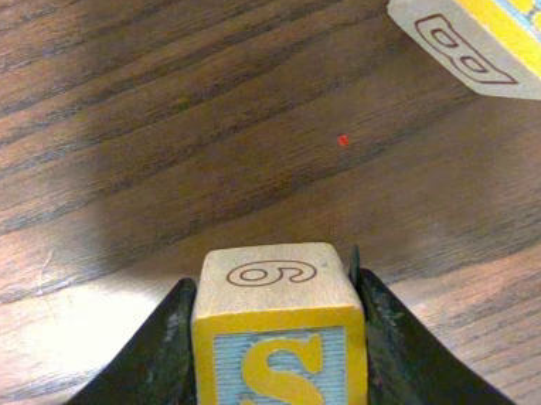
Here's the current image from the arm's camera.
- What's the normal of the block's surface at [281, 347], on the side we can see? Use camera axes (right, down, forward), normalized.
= x=0.07, y=0.22, z=-0.97
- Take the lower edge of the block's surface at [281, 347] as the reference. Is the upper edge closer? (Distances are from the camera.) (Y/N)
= Y
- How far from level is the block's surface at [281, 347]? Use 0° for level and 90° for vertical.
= 3°
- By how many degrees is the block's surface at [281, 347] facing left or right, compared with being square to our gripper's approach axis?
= 4° right
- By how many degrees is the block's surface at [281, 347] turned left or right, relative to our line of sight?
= 6° right
